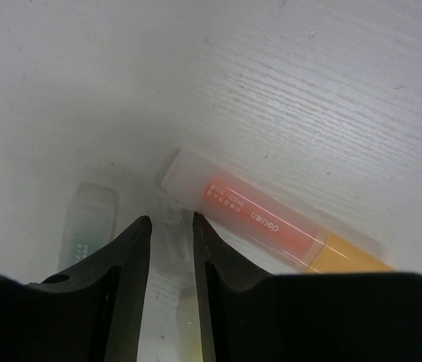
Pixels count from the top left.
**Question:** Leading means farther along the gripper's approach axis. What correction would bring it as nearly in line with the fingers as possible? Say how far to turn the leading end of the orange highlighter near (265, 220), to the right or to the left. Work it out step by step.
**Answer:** Ends: left (170, 167); right (382, 286)
Axis, right to left (right, down, forward): (-0.87, -0.49, 0.06)
Fingers: (-0.07, -0.76, 0.64)
Result: Turn it 61° to the right.

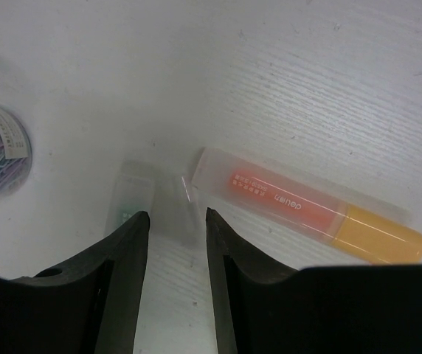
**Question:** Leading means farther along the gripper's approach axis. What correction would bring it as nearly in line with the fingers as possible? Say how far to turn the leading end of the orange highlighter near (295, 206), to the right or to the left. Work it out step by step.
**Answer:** Ends: left (197, 166); right (421, 258)
Axis, right to left (right, down, forward): (-0.92, -0.38, 0.07)
Fingers: (-0.06, -0.76, 0.64)
Result: Turn it 67° to the right.

